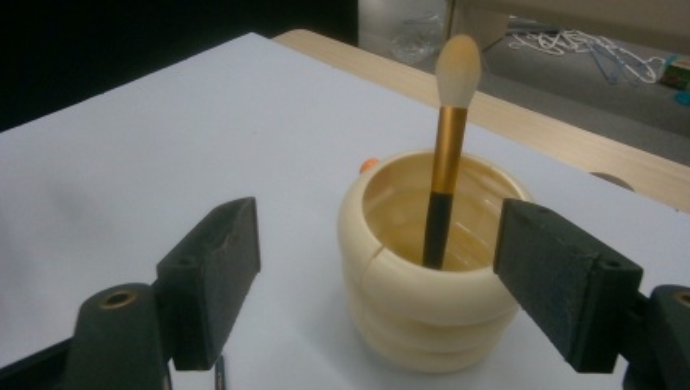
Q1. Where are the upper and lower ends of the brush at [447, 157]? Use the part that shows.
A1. [464, 36] and [431, 268]

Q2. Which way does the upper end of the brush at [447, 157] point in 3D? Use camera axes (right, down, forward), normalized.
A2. [0.08, -0.97, -0.23]

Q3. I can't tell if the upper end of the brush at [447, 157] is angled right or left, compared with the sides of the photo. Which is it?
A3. Right.

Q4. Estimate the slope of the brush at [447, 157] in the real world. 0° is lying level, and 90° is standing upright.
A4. 56°.

